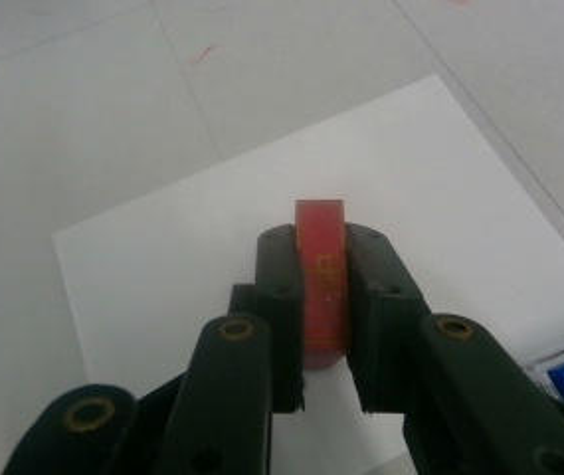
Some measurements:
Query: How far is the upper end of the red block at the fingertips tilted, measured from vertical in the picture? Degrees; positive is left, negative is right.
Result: 2
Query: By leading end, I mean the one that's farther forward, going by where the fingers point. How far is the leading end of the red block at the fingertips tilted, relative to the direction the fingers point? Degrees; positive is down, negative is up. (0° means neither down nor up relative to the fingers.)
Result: -47
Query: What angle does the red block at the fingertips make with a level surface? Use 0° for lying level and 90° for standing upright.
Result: 3°
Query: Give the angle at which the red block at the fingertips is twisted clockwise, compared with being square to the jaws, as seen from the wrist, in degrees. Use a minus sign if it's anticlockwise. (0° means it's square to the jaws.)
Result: 0
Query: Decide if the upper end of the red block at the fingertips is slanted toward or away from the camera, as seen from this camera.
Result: away
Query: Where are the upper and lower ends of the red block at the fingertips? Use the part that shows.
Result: (321, 199) and (328, 369)
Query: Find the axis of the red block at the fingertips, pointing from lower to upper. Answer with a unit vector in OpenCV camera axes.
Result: x=0.01, y=-0.90, z=0.43
